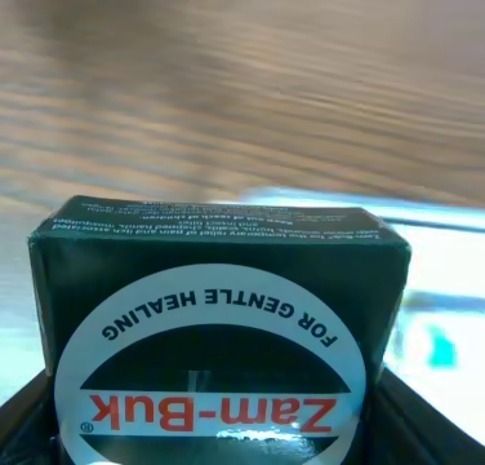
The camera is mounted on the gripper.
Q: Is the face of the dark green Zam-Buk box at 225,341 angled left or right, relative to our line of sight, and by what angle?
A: right by 5°
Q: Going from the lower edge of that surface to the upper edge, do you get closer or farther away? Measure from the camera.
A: closer
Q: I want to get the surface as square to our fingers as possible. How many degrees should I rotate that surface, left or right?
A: turn it left by 2°
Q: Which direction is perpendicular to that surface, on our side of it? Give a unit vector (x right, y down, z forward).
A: [0.12, 0.26, -0.96]
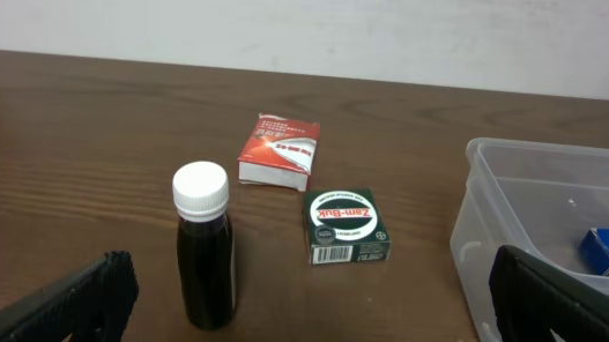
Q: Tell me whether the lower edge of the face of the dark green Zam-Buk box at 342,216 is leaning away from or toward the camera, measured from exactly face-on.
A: toward the camera
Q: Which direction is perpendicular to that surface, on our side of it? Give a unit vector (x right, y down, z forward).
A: [0.06, -0.76, -0.65]
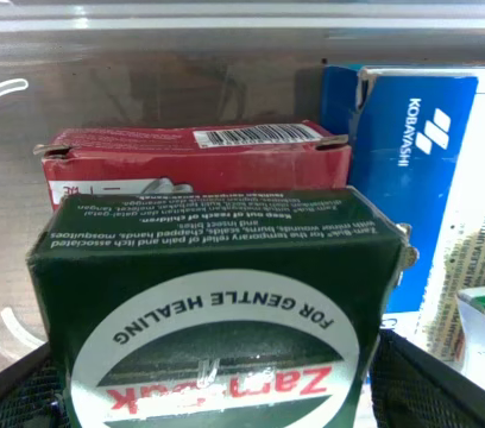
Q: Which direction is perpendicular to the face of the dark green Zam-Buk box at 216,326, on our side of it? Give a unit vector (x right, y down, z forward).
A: [0.17, 0.39, -0.91]
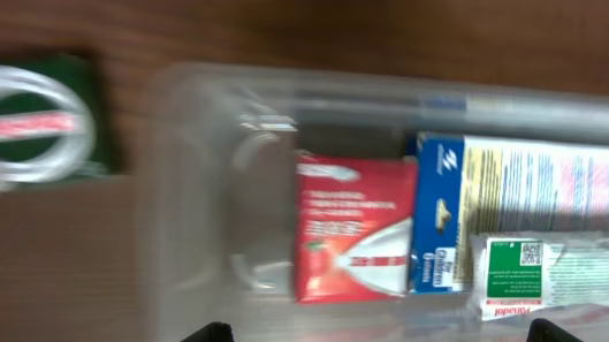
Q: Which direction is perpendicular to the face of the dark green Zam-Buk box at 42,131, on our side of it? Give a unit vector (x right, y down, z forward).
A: [0.05, 0.05, -1.00]
